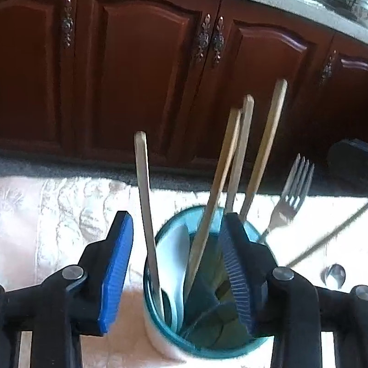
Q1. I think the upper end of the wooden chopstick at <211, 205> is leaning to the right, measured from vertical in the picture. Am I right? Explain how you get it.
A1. Ends: upper <238, 109>; lower <181, 299>
Result: Yes.

